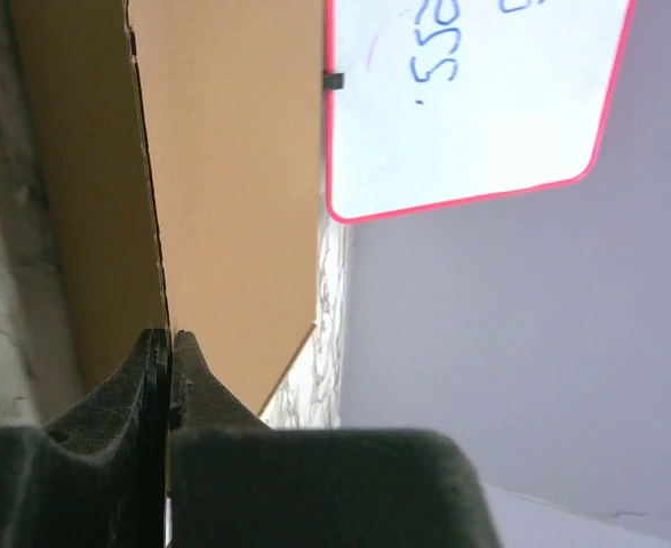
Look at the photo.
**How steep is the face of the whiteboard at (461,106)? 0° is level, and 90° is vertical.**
50 degrees

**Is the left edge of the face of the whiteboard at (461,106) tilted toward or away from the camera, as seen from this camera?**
toward the camera

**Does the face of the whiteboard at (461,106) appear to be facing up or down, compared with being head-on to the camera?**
down

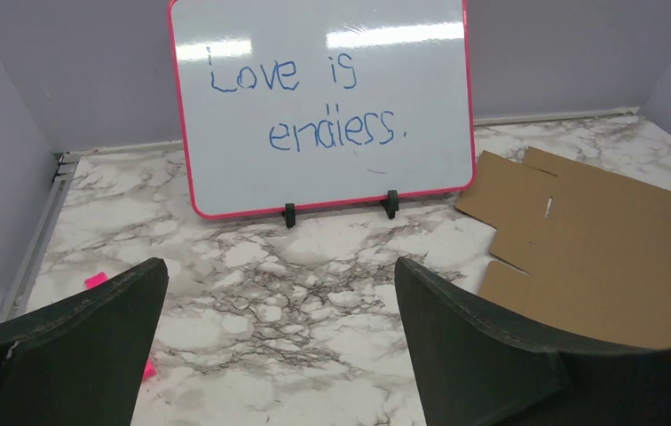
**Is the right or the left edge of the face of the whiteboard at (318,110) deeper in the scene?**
the right edge

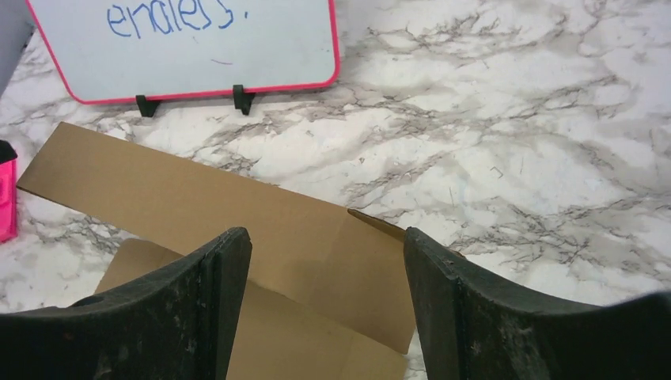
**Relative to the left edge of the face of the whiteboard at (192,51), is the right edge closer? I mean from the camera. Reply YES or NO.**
YES

